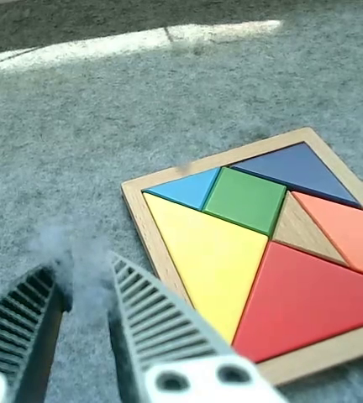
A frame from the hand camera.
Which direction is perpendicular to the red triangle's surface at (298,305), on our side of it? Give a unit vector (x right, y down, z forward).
x=0.07, y=-0.58, z=-0.81
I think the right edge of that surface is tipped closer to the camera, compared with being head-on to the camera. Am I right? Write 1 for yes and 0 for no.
0
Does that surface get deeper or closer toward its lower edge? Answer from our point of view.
closer
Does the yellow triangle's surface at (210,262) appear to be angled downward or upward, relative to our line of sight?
up
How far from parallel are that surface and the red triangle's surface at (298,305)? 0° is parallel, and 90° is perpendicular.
1 degree
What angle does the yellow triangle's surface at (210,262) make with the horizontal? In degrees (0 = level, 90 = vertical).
1 degree
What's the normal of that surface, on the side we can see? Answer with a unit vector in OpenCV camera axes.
x=0.05, y=-0.58, z=-0.81
